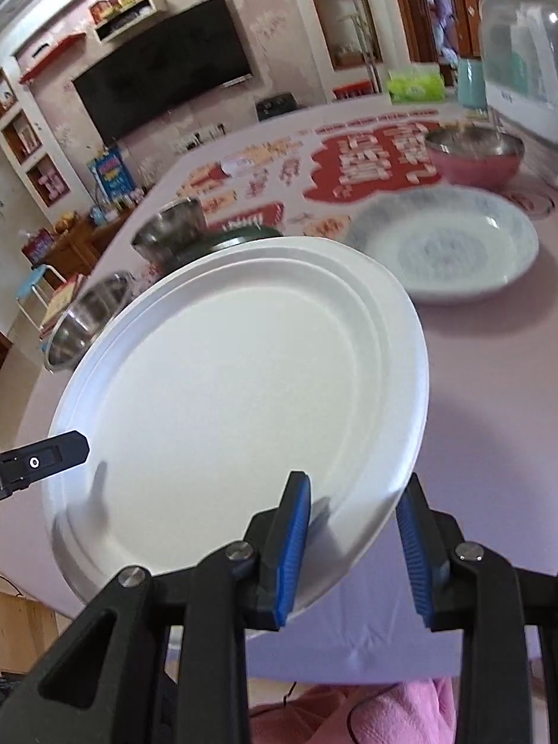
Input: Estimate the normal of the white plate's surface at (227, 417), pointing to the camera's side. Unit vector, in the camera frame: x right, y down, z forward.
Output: (-0.42, -0.53, -0.73)
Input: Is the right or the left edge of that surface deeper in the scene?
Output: The left edge.
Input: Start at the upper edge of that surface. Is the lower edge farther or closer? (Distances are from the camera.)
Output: Closer.
